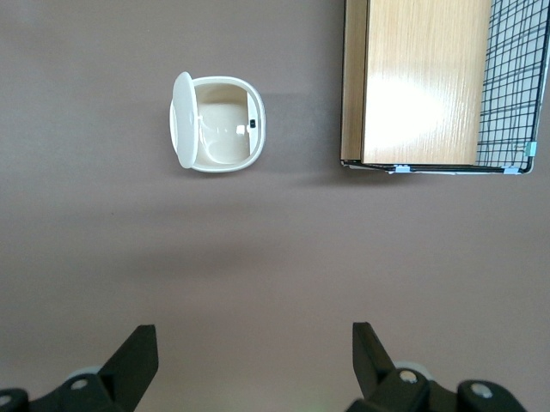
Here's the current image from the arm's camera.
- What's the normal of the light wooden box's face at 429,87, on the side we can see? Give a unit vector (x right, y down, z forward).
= [0.02, 0.15, -0.99]
